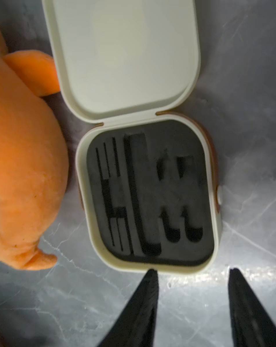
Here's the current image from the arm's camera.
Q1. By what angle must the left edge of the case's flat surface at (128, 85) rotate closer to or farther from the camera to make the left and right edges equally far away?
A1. turn it 28° closer to the camera

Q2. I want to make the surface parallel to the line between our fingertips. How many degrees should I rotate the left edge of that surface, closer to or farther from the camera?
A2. turn it 13° closer to the camera

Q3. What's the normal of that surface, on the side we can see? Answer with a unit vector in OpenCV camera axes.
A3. x=-0.43, y=0.21, z=-0.88

